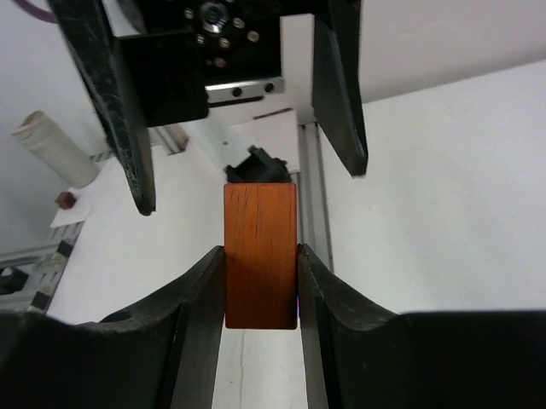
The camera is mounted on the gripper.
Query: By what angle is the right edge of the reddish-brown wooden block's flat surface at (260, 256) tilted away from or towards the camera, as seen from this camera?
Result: 3° towards the camera.
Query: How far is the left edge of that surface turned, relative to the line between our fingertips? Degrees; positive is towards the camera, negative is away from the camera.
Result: 0
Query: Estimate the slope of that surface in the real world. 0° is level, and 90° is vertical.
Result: 43°.
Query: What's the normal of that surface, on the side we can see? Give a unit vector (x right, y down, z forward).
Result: (-0.01, 0.04, -1.00)
